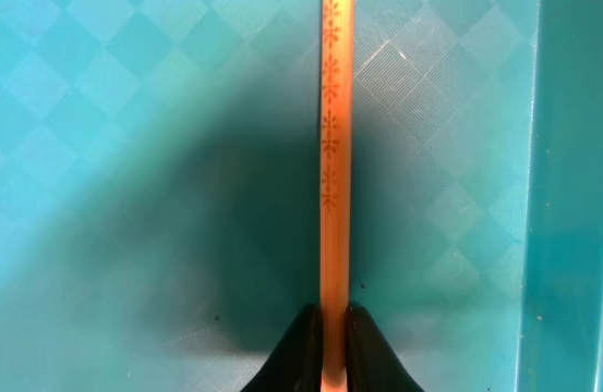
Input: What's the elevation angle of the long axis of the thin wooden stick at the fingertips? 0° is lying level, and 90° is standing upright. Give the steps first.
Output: Ends: upper (336, 0); lower (333, 390)
Axis, lower to upper (right, down, forward): (0.00, -1.00, -0.09)
Up: (-0.06, 0.13, -0.99)
Result: 2 deg.
